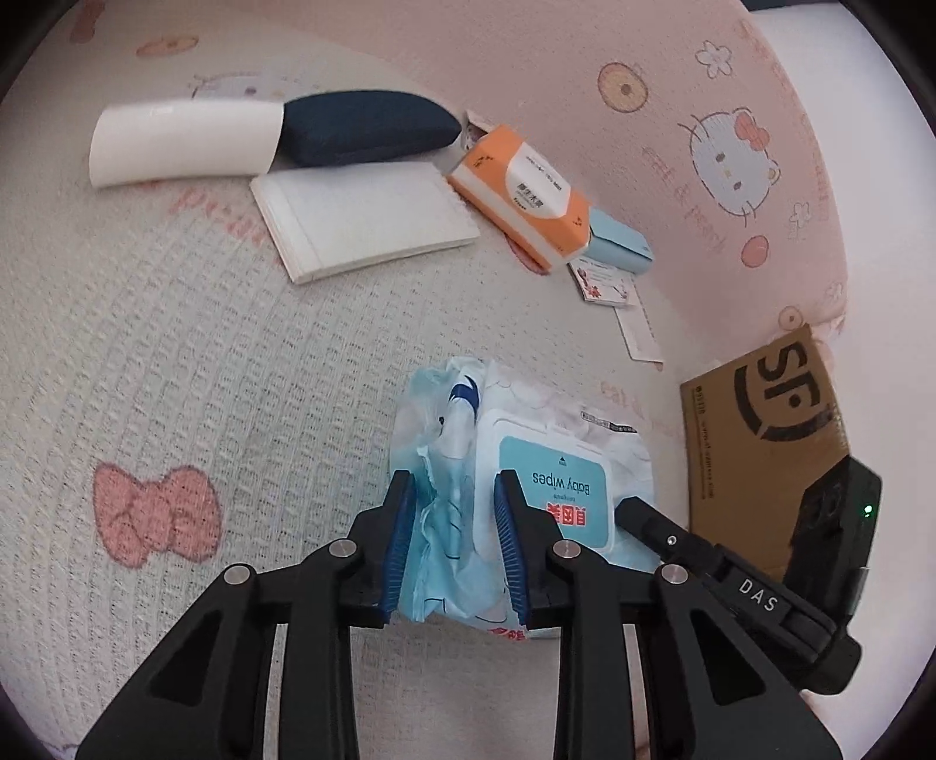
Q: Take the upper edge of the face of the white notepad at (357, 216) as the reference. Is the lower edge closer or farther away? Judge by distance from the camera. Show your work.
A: Normal (right, down, forward): (0.58, -0.32, -0.75)
Result: Closer
